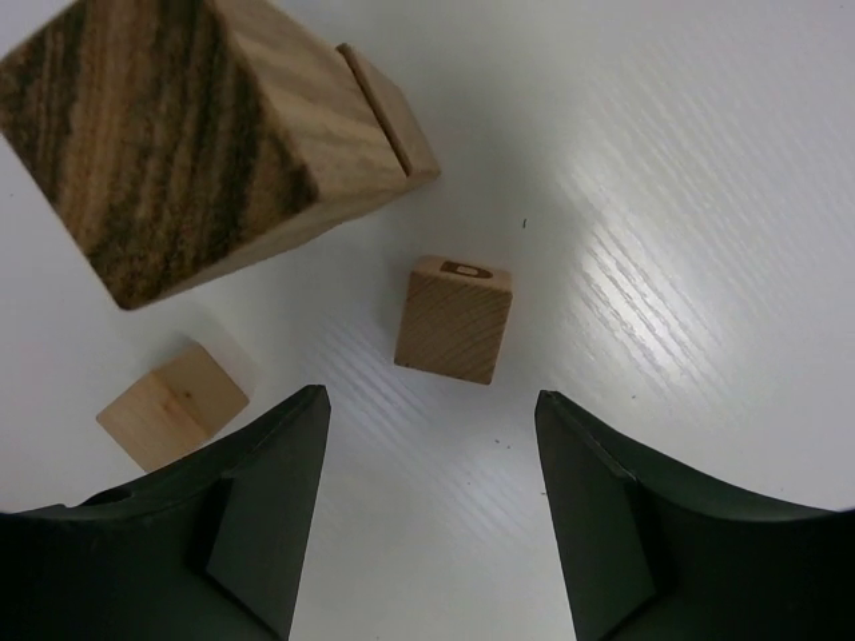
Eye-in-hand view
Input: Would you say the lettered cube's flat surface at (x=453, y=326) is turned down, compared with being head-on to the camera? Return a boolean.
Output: True
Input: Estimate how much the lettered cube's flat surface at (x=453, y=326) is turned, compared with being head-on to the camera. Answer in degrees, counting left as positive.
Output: 5
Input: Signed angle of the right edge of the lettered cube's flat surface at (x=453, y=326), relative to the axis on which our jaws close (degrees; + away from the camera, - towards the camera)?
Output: -7
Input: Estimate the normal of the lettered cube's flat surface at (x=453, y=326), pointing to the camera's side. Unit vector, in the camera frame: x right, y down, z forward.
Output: x=-0.13, y=0.26, z=-0.96
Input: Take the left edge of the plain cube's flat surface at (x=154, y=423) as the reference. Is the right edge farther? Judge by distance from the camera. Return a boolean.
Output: False
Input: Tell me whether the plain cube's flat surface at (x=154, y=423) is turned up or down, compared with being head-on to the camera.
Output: Down.
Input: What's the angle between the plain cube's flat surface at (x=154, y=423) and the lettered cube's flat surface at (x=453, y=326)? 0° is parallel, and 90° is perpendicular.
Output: 1°.
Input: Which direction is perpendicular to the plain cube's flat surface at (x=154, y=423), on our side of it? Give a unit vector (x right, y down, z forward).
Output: x=-0.10, y=0.25, z=-0.96
